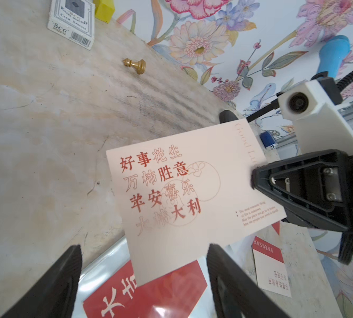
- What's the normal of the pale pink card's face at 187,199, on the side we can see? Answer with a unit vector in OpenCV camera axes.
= (0.33, -0.29, -0.90)
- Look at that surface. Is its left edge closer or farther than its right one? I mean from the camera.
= Closer
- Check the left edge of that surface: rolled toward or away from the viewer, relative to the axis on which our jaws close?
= Toward
